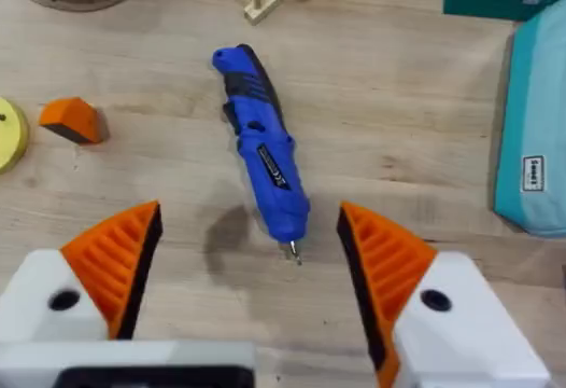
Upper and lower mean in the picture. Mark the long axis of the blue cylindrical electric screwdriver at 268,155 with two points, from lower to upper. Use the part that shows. 300,263 and 235,44
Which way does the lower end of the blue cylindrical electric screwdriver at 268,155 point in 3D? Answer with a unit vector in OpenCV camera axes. [0.28, 0.95, -0.10]
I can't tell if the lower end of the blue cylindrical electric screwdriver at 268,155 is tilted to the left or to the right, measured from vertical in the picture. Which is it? to the right
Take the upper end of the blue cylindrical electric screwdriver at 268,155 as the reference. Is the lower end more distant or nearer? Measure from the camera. nearer
